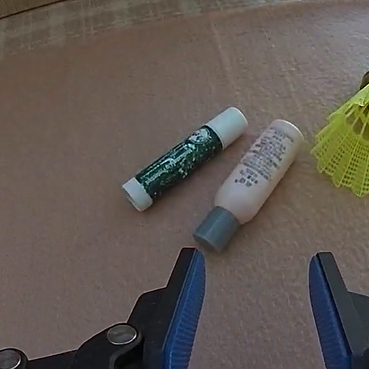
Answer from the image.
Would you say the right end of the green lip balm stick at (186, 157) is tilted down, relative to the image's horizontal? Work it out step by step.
Ends: right (243, 114); left (129, 200)
Result: nope
